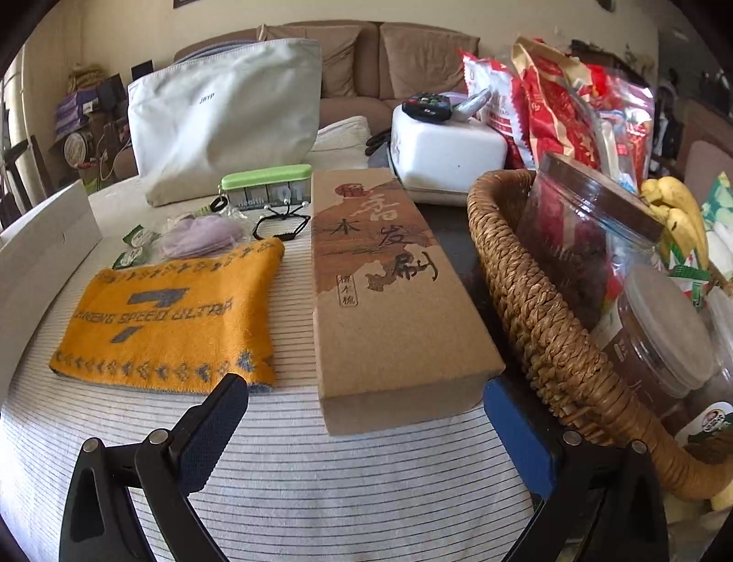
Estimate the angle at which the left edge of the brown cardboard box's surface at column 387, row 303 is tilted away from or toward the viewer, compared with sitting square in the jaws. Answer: 0°.
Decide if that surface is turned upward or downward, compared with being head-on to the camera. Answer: Up.
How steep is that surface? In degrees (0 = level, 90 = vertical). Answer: 1°.
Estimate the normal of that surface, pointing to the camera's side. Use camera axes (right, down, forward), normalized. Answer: x=0.01, y=-0.73, z=-0.68
